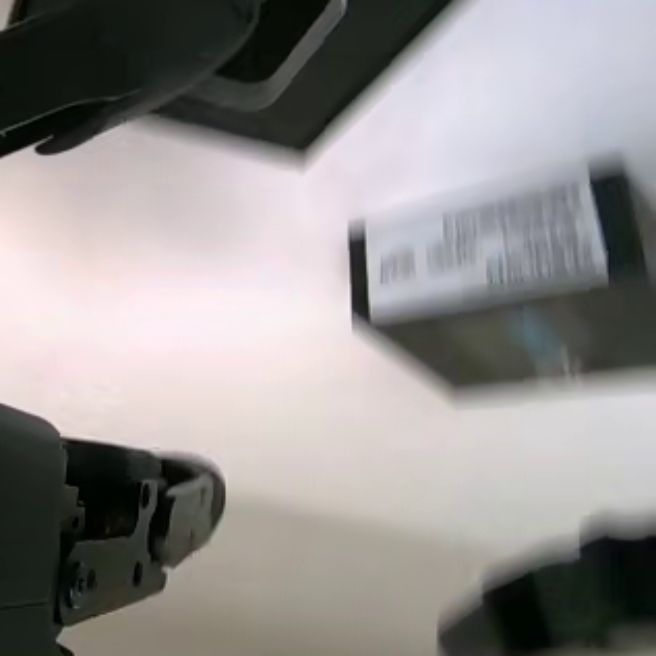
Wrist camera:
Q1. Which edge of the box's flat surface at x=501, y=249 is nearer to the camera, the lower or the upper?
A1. the lower edge

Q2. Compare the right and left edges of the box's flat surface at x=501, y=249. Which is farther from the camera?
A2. the left edge

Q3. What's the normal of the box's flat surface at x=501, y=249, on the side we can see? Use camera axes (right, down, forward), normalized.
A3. x=-0.49, y=-0.29, z=-0.82

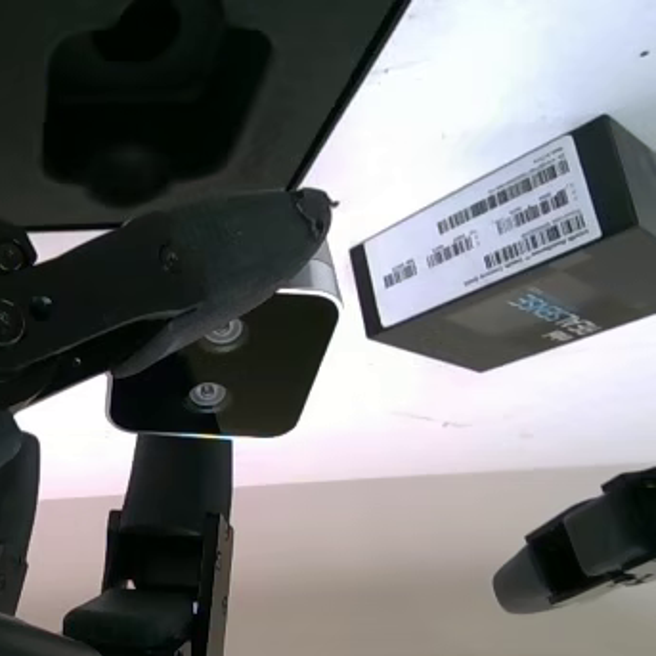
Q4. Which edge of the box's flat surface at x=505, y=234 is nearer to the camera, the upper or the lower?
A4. the lower edge

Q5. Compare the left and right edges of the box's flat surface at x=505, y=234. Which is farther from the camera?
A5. the left edge

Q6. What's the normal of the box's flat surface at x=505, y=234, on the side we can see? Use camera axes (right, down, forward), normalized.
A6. x=-0.58, y=-0.16, z=-0.80

